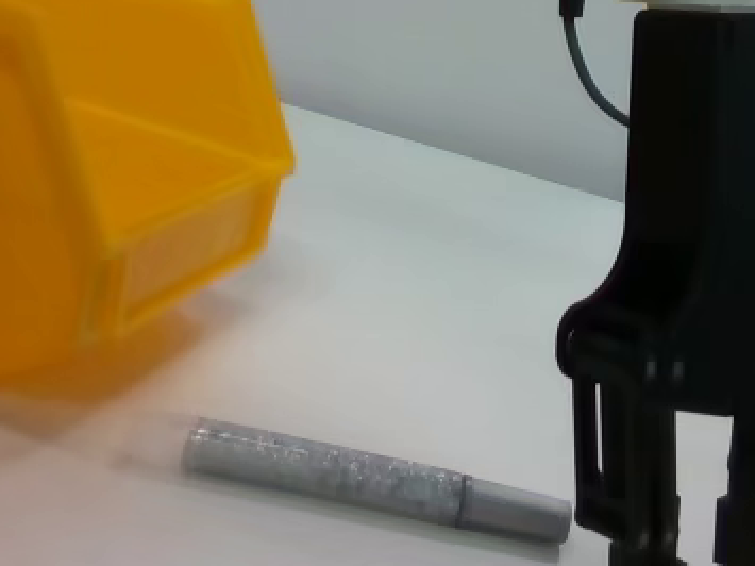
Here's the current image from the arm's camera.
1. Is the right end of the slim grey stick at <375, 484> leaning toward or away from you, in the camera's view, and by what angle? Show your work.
Ends: right <571, 528>; left <183, 442>
Axis, left to right (right, down, forward): (0.98, 0.22, 0.05)
Result: 5° away from me
